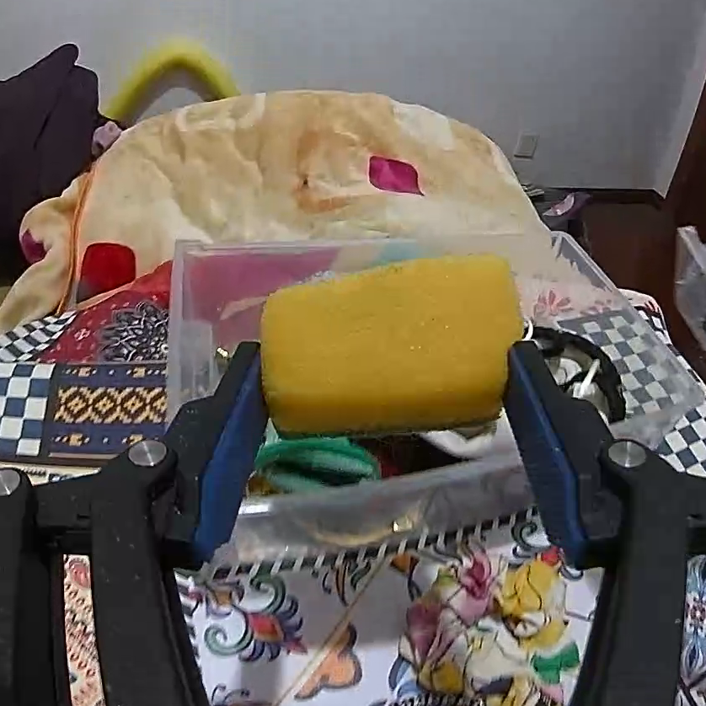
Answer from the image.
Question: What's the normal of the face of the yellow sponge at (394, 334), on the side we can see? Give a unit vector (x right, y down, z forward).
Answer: x=-0.02, y=-0.24, z=-0.97

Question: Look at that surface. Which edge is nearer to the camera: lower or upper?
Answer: The lower edge

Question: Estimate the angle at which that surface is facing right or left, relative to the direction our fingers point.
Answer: Right by 2 deg

